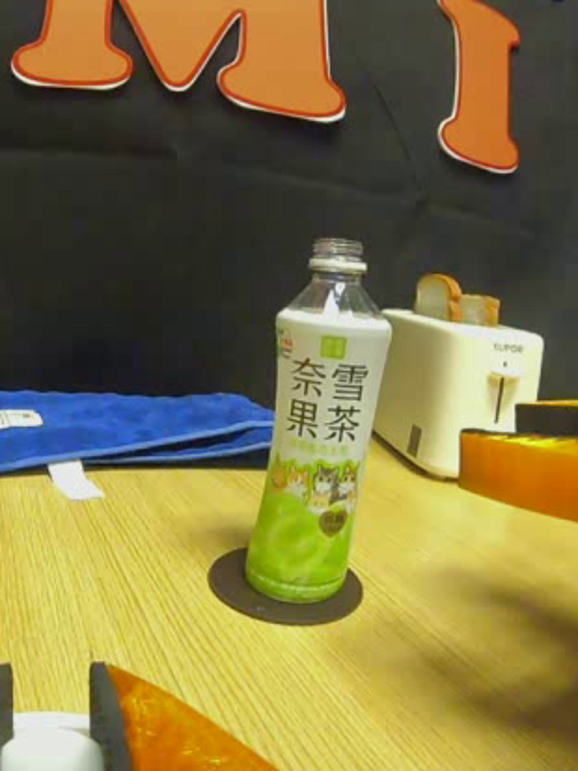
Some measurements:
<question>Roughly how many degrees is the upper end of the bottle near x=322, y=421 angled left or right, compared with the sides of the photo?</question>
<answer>8° right</answer>
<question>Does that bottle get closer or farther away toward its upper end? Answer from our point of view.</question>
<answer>closer</answer>
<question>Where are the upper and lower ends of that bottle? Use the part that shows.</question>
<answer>x=336, y=238 and x=287, y=601</answer>
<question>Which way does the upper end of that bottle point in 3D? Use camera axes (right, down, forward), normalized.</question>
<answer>[0.09, -0.98, -0.20]</answer>
